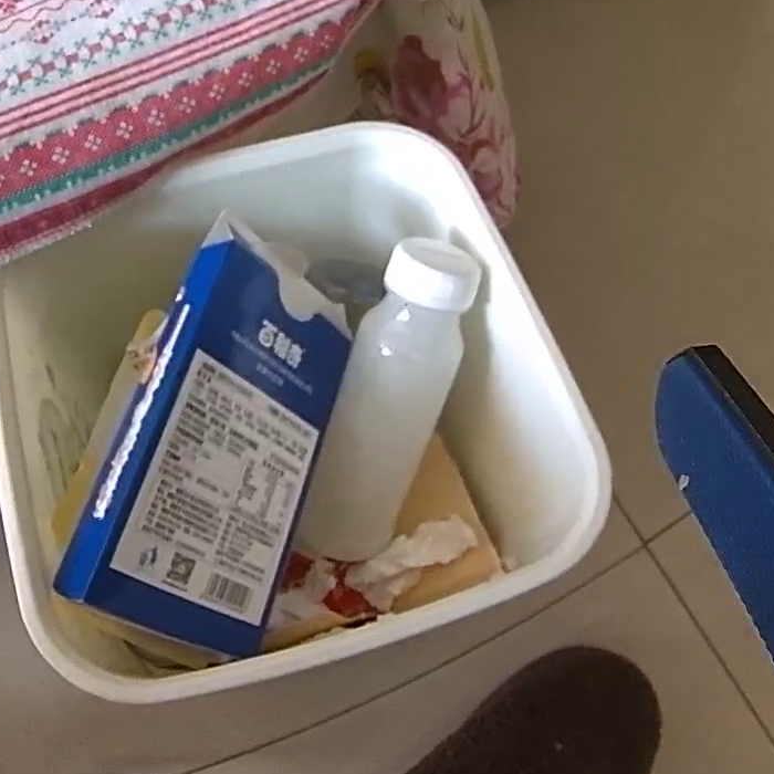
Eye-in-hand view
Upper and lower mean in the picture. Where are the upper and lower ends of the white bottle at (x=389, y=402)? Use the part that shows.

(x=447, y=241) and (x=327, y=560)

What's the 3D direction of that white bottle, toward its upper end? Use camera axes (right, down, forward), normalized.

(0.30, -0.83, -0.46)

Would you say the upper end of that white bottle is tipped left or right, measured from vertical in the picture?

right

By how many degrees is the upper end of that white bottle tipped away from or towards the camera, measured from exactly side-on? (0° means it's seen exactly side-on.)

30° towards

